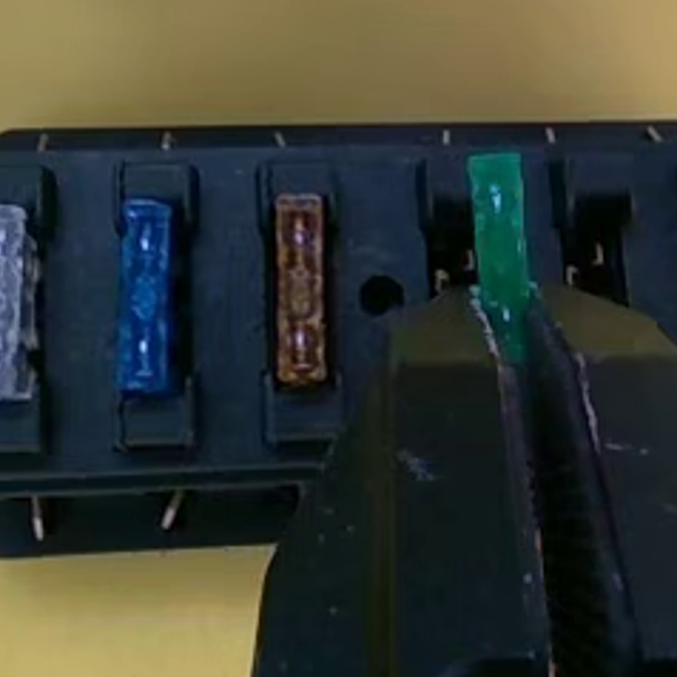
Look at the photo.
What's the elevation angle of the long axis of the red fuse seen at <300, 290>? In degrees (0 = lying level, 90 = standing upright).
2°
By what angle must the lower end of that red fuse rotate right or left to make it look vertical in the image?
0°
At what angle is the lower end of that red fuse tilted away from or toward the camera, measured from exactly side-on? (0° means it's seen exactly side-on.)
toward by 9°
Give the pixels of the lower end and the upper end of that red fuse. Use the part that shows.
<300, 387> and <300, 194>
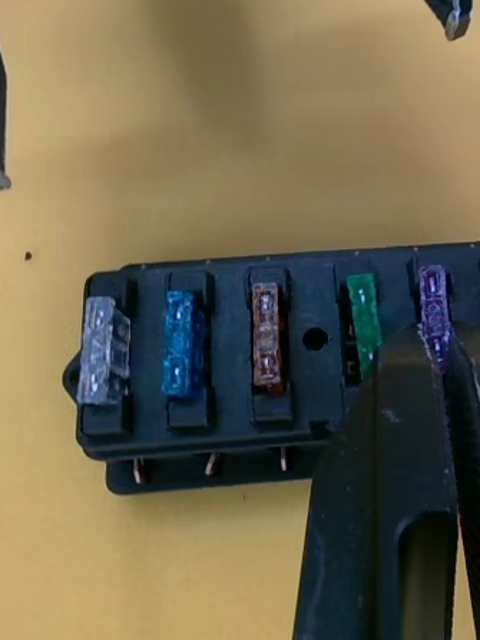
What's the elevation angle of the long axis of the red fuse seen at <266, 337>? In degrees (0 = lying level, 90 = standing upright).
5°
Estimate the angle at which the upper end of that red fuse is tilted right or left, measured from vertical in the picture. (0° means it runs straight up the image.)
left by 2°
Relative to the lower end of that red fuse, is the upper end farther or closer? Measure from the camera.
farther
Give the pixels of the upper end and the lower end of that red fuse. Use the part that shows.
<264, 283> and <268, 392>
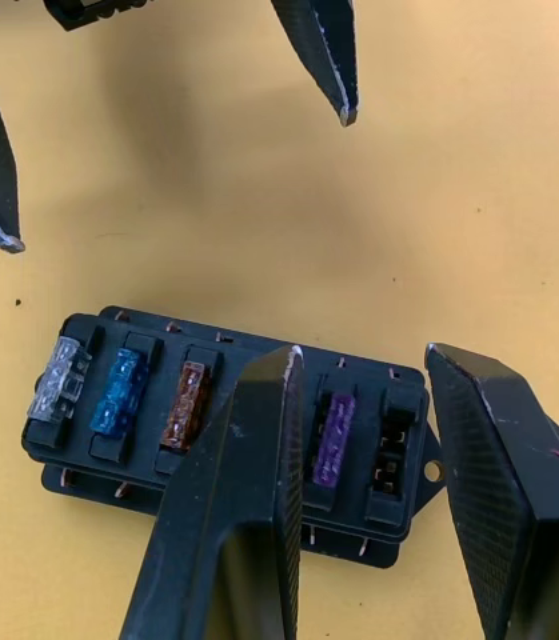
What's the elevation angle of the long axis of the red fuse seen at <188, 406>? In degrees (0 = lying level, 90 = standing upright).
4°
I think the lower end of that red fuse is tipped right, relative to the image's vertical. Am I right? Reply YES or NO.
NO
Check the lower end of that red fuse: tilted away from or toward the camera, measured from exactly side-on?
toward
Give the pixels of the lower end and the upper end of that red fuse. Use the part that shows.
<177, 450> and <199, 363>
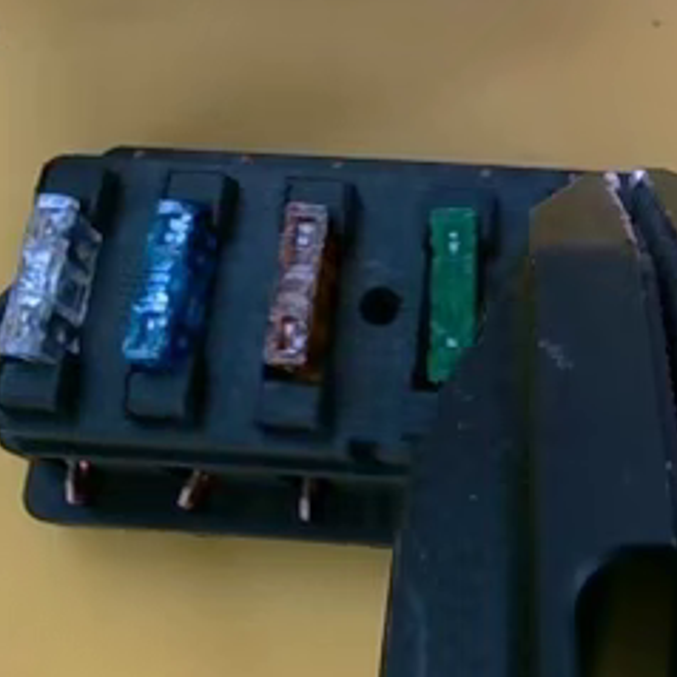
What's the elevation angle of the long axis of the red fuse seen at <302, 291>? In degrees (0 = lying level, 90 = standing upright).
7°
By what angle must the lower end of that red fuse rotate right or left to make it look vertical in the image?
turn it right by 6°
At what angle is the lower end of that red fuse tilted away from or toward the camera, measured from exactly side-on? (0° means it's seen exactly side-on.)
toward by 19°
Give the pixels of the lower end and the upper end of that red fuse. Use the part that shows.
<293, 382> and <312, 203>
